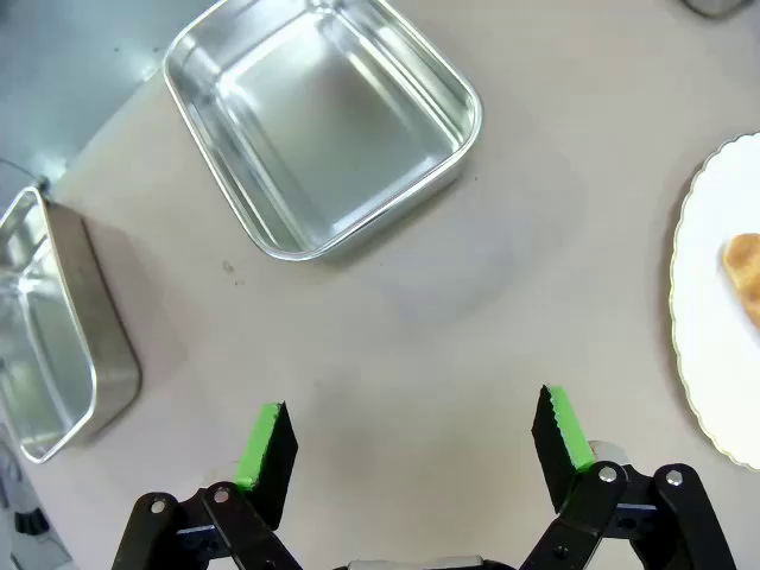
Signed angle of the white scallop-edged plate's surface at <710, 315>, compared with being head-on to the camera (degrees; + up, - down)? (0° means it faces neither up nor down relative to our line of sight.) 2
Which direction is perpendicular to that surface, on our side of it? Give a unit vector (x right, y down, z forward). [-0.10, -0.09, -0.99]
